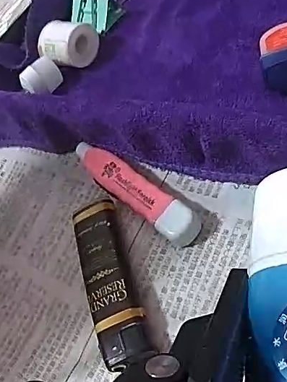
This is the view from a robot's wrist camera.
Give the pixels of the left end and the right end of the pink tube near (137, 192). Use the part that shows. (78, 146) and (198, 237)
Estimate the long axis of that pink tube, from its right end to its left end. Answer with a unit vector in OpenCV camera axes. x=-0.61, y=-0.44, z=0.66
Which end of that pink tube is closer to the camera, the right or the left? Right.
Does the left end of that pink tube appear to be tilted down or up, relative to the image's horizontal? Up.
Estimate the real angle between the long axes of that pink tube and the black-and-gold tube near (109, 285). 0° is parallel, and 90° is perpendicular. 28°.
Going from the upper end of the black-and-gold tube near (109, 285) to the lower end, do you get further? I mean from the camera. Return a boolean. False
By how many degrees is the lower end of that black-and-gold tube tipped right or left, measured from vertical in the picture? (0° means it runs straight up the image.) 15° right.
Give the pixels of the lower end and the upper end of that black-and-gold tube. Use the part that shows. (134, 367) and (89, 202)
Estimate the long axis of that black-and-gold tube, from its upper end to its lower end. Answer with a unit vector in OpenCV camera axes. x=0.23, y=0.72, z=-0.65
